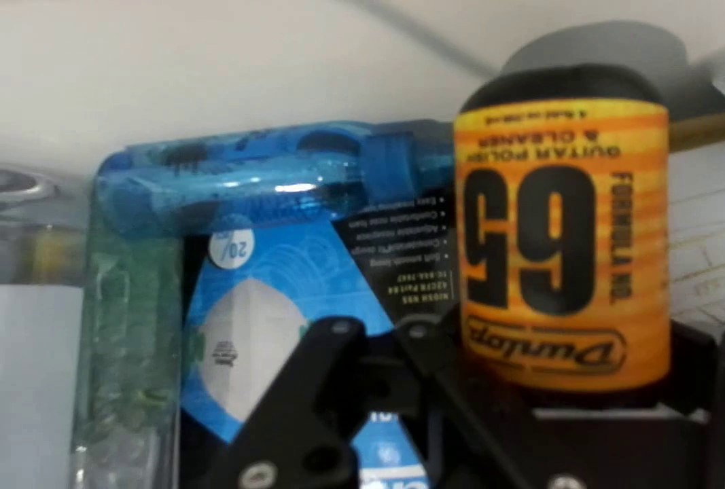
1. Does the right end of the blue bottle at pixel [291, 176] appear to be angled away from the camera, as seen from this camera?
no
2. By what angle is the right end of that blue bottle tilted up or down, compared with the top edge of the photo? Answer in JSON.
{"direction": "up", "degrees": 8}
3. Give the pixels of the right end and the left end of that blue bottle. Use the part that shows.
[453, 154] and [97, 203]
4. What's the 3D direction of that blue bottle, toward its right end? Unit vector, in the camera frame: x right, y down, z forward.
x=0.96, y=-0.12, z=-0.25
